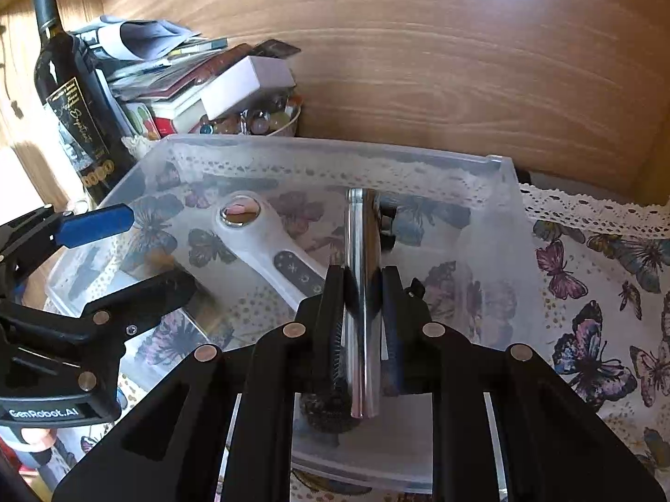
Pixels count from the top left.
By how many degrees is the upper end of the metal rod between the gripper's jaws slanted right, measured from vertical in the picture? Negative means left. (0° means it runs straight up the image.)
-1
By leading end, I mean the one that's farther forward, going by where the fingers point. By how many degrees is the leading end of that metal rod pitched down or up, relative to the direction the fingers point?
41 deg up
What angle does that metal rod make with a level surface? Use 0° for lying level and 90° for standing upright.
11 deg
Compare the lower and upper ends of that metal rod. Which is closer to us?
lower
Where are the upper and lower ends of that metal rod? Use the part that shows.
(x=361, y=188) and (x=364, y=418)
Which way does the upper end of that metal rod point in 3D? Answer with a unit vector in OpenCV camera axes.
x=0.04, y=-0.91, z=0.42
